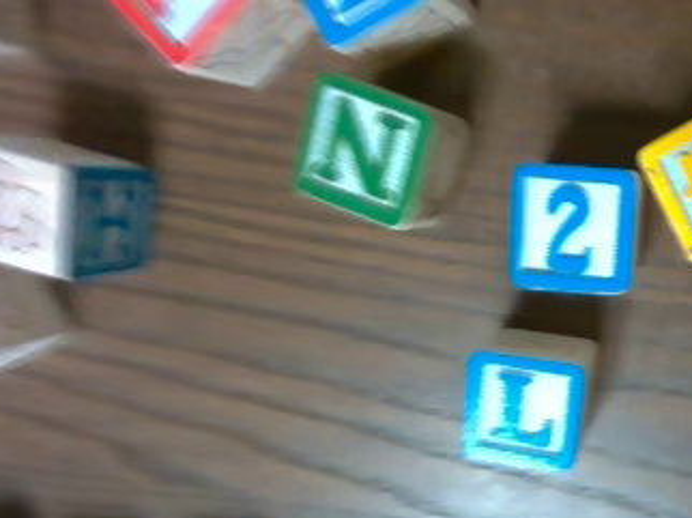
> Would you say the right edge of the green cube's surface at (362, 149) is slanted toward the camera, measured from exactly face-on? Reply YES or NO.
YES
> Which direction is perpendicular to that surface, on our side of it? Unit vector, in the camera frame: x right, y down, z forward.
x=-0.42, y=0.10, z=-0.90
